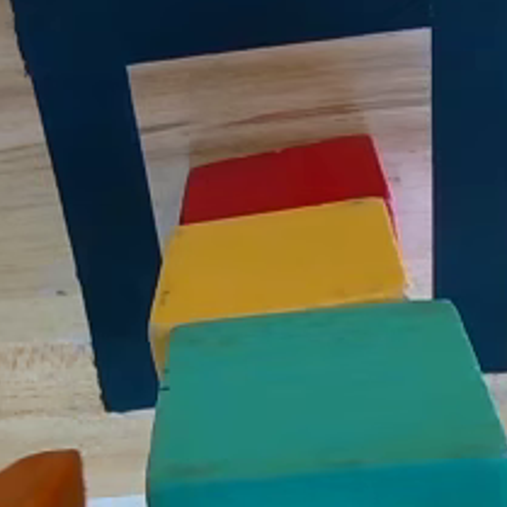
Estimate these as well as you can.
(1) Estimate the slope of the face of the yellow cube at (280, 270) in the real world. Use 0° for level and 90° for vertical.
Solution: 88°
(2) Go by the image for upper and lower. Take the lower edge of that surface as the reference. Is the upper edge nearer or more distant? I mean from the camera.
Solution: more distant
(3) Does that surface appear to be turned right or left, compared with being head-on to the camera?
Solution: left
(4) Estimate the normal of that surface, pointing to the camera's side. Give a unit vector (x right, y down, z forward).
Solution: (-0.15, -0.90, -0.42)
